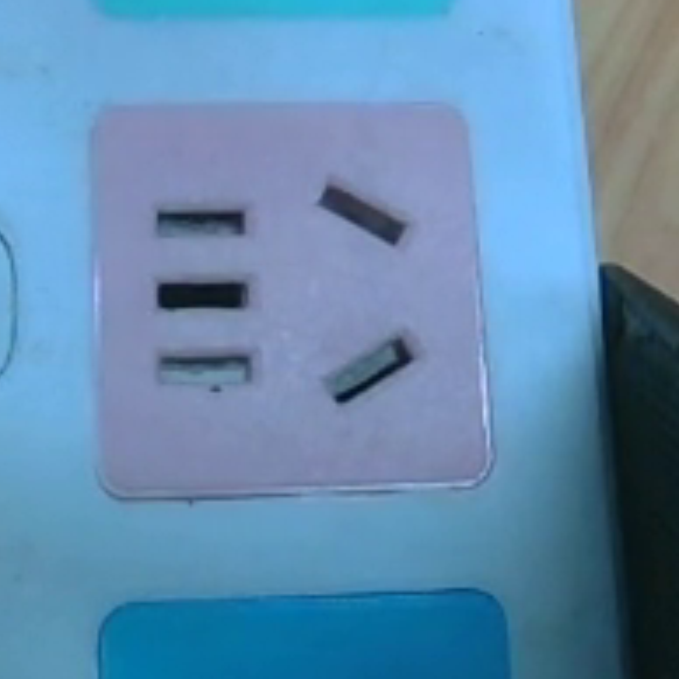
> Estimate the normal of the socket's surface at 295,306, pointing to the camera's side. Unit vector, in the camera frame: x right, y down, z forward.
(0.17, -0.12, -0.98)
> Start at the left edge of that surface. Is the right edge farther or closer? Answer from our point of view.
Farther.
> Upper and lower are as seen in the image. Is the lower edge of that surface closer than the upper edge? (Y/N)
Y
